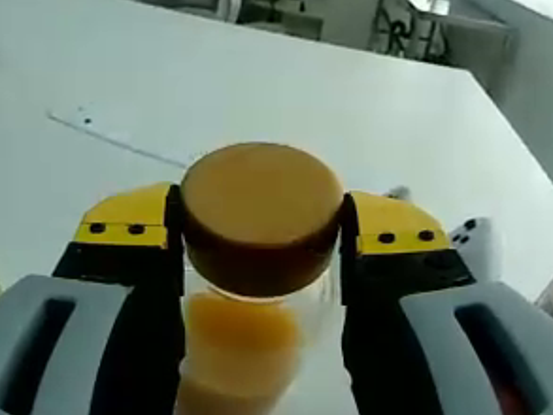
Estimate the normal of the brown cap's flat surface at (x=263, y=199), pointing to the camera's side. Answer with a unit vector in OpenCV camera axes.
(0.08, -0.52, -0.85)
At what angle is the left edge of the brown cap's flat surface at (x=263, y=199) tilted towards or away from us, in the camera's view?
4 degrees towards
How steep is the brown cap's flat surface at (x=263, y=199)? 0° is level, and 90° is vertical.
17 degrees
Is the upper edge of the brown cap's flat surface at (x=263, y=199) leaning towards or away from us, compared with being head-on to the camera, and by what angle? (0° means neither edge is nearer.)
33 degrees away
